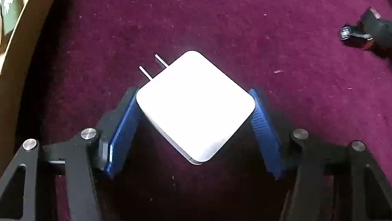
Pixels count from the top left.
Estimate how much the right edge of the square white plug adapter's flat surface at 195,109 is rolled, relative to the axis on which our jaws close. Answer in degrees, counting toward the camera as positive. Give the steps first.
Normal (right, down, forward): x=0.05, y=-0.27, z=-0.96
Line between the fingertips: x=1.00, y=0.00, z=0.03
Result: -2
